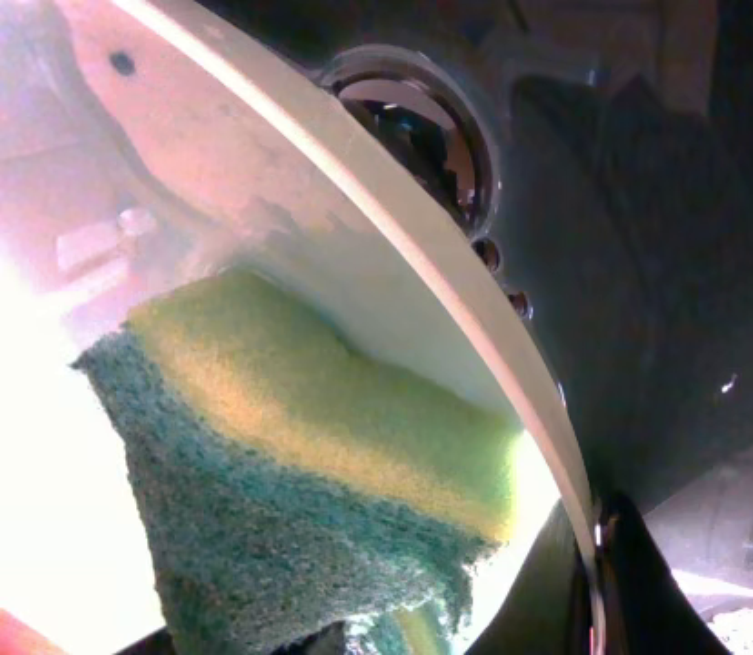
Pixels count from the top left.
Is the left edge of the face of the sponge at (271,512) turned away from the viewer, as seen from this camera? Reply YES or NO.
YES

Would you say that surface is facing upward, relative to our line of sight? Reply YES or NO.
NO

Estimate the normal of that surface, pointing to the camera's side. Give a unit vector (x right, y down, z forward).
[-0.16, 0.21, -0.96]

